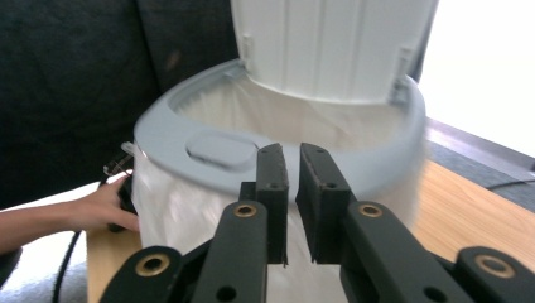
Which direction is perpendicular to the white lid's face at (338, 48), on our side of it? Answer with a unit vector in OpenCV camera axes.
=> (-0.47, 0.44, -0.77)
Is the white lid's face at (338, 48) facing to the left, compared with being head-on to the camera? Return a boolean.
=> True
